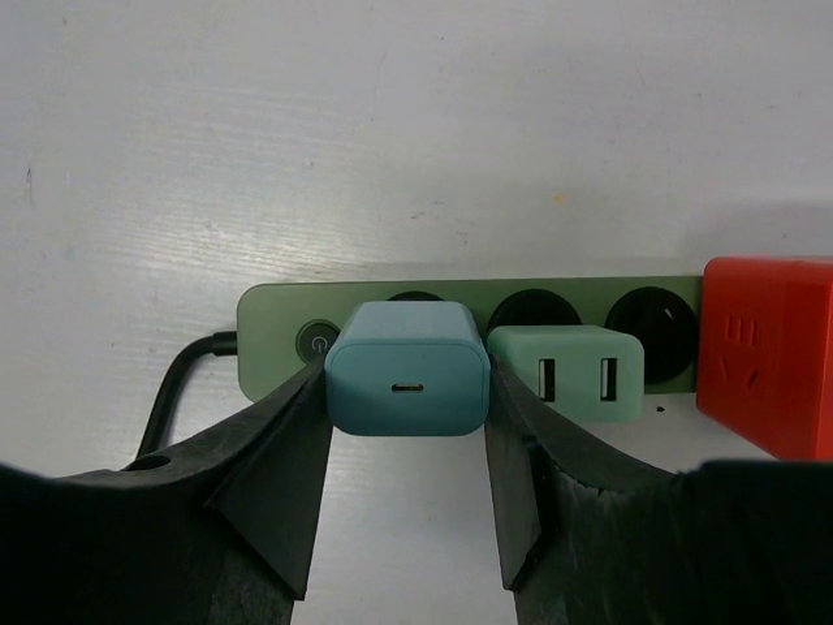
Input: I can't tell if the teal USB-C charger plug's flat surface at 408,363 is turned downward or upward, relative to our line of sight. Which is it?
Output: down
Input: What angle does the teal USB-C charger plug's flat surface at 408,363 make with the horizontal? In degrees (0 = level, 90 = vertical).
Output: 8 deg
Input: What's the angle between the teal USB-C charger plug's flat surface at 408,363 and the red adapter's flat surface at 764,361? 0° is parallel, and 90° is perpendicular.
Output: 85 deg
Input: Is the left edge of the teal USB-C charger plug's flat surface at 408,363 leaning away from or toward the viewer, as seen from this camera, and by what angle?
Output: 4 deg away
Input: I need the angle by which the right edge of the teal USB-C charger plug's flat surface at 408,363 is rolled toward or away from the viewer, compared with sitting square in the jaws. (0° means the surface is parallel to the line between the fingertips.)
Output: 1 deg toward
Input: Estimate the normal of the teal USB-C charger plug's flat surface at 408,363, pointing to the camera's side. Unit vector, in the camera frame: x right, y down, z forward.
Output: (-0.06, 0.13, -0.99)
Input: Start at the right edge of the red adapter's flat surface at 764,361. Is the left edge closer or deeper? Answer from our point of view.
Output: deeper
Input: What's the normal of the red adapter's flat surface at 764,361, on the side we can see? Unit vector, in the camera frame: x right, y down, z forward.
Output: (-1.00, -0.02, -0.04)
